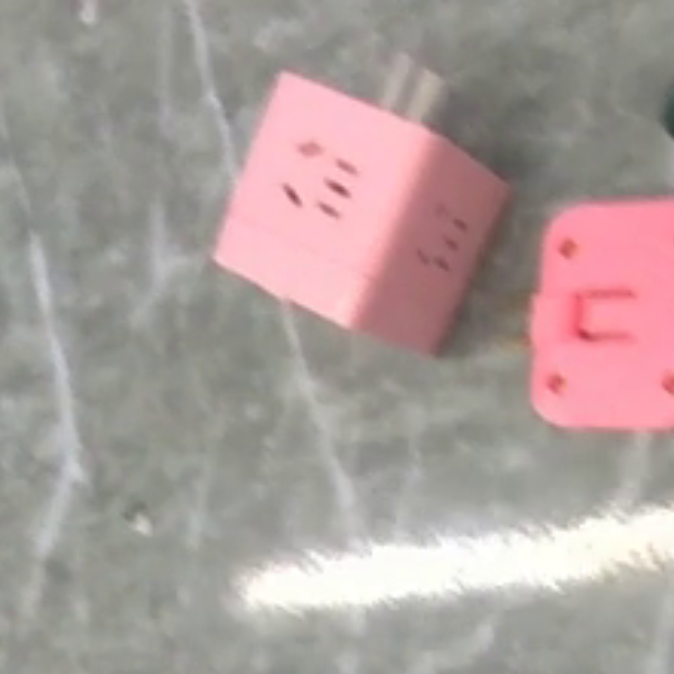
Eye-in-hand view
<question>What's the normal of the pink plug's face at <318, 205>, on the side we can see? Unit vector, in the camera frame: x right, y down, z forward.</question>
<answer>(-0.50, -0.17, -0.85)</answer>
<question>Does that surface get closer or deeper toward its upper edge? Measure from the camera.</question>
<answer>Deeper</answer>
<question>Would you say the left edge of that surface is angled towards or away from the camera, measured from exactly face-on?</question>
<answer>Away</answer>
